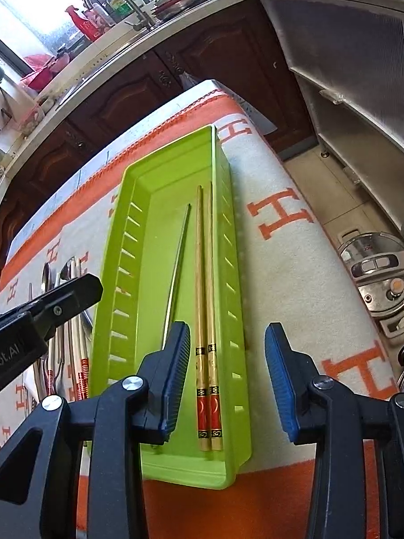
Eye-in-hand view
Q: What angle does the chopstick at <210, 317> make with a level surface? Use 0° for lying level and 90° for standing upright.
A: 2°.
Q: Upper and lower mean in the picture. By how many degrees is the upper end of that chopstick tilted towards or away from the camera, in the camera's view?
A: 27° away from the camera.
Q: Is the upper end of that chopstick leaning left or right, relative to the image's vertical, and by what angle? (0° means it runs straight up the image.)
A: 2° left.
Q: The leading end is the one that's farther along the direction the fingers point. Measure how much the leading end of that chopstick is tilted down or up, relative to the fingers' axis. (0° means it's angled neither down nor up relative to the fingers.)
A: 43° up.
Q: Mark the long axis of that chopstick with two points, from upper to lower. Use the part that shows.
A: <208, 182> and <215, 450>
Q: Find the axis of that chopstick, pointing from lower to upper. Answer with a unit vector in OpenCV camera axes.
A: x=0.00, y=-0.86, z=0.52
